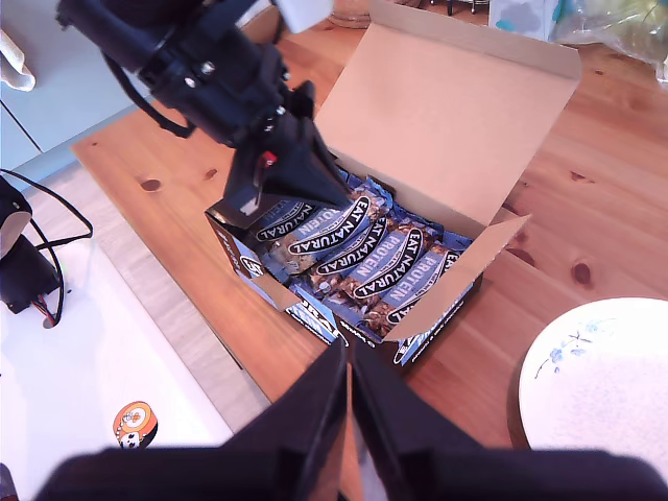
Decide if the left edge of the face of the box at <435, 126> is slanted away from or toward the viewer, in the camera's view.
away from the viewer

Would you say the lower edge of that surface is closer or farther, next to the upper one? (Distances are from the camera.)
closer

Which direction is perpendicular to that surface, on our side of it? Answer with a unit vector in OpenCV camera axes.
x=-0.50, y=-0.23, z=-0.83

